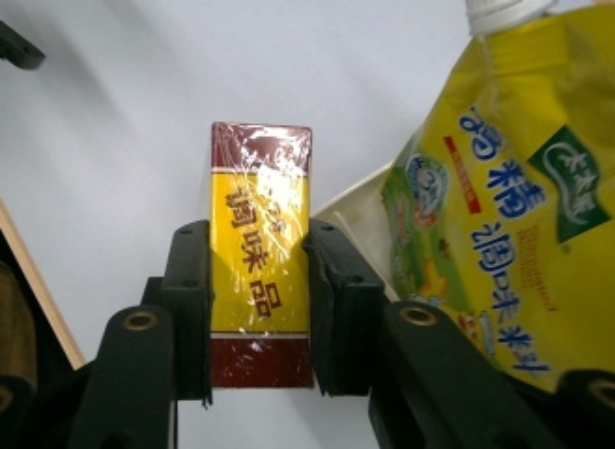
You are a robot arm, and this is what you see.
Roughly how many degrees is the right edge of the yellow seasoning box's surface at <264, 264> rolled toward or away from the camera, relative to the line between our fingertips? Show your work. Normal (right, down, forward): (0.24, -0.10, -0.97)
Line between the fingertips: (0.98, 0.01, 0.22)
Result: 1° away from the camera
